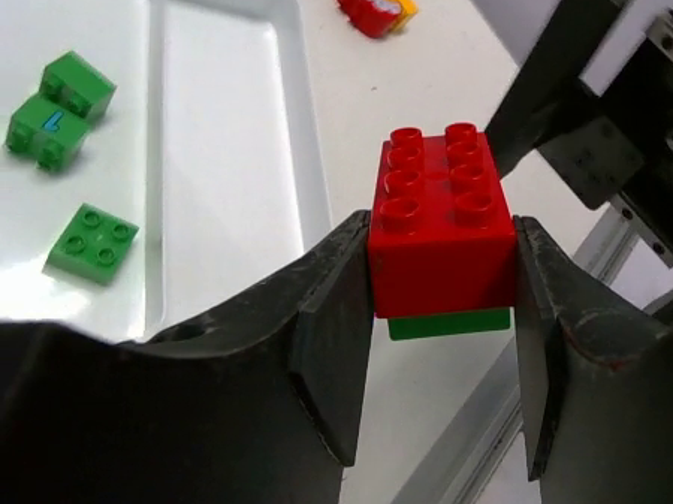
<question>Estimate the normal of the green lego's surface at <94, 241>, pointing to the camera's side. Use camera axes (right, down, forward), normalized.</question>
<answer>[0.47, -0.24, -0.85]</answer>
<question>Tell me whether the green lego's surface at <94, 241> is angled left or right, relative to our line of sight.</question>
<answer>Right.</answer>
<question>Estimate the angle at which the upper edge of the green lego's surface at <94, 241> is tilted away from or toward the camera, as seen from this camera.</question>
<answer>Away from the camera by 15 degrees.</answer>
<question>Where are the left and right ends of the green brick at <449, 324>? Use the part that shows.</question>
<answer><388, 330> and <510, 318></answer>
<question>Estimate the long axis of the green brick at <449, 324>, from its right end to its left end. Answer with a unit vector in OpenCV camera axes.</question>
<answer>[-0.97, 0.09, 0.23]</answer>
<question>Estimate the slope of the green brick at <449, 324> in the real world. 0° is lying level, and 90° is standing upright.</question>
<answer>43 degrees.</answer>
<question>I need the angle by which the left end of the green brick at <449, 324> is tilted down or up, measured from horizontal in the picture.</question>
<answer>Down by 6 degrees.</answer>
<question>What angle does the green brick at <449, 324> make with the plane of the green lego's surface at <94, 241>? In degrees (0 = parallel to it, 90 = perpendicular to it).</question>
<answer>42 degrees.</answer>
